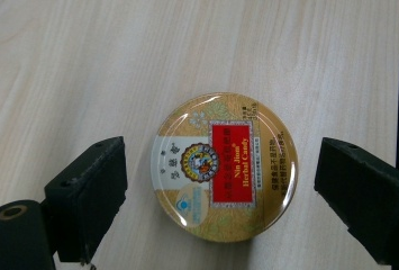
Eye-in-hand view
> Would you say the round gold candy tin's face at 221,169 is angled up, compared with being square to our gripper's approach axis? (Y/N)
Y
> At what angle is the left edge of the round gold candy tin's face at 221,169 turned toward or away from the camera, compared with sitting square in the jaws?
toward by 2 degrees
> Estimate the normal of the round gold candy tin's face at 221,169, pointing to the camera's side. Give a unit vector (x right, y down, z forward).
[0.04, -0.21, -0.98]
